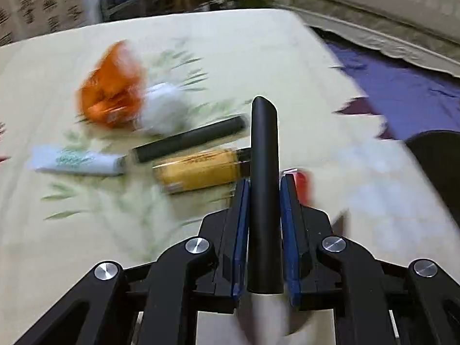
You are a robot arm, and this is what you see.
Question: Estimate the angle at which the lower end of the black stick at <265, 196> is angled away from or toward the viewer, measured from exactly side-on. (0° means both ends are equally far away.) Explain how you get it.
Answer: Ends: lower <266, 294>; upper <263, 96>
Axis, upper to lower (right, down, forward): x=-0.05, y=0.88, z=-0.48
Result: Toward by 27°.

